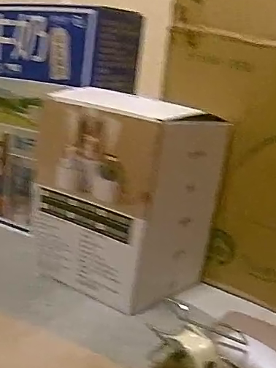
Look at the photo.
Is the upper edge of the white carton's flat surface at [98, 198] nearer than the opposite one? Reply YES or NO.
YES
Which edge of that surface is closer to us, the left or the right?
the right edge
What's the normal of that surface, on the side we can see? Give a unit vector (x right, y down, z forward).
[-0.55, 0.12, -0.83]
